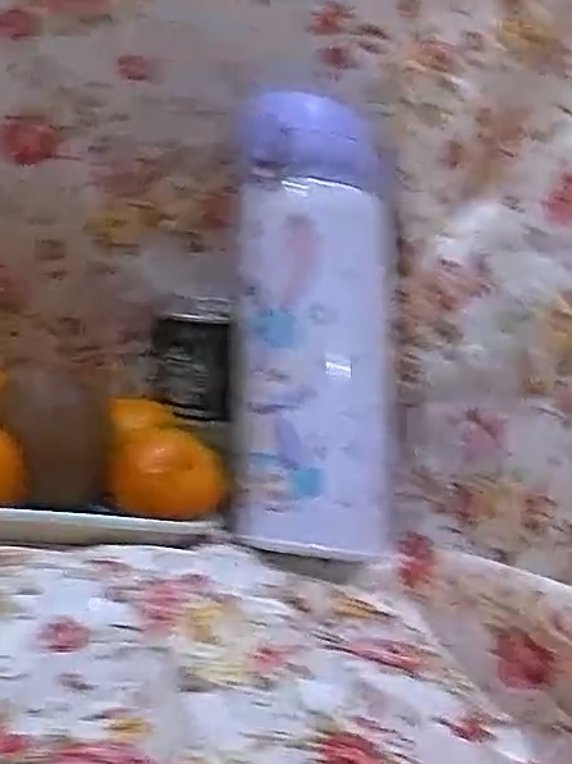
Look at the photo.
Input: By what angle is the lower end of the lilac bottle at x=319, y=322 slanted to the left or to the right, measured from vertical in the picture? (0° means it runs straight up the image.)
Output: 0°
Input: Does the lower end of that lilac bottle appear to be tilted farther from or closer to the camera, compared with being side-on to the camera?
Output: Closer
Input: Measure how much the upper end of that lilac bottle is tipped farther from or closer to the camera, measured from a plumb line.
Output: Farther by 20°
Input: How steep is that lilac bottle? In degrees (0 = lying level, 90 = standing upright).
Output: 69°
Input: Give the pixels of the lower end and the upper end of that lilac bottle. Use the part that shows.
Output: x=309, y=556 and x=308, y=92
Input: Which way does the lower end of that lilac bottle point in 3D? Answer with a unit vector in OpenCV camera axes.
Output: x=-0.07, y=0.99, z=-0.13
